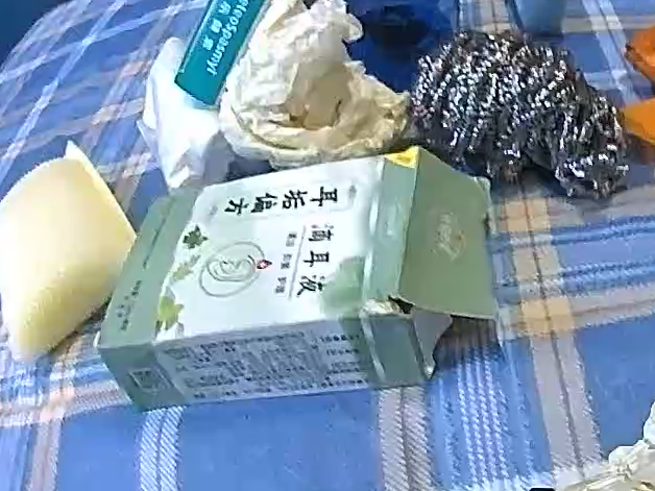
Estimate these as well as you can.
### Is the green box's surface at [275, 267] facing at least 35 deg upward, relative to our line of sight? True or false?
true

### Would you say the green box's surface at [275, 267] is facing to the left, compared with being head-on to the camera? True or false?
true

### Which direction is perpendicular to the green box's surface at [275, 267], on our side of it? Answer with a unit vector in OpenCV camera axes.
x=-0.24, y=-0.71, z=-0.67

